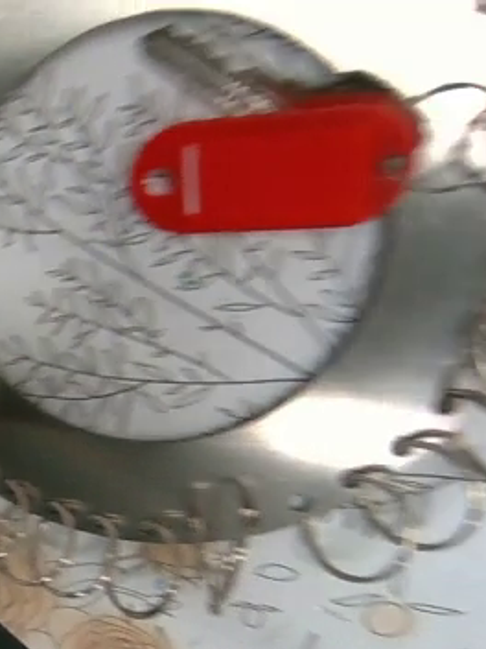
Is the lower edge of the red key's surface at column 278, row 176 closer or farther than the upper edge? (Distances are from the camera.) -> farther
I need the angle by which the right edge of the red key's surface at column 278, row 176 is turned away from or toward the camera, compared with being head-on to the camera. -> 0°
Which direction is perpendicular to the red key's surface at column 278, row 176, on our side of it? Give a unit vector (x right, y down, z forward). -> [-0.04, 0.37, -0.93]
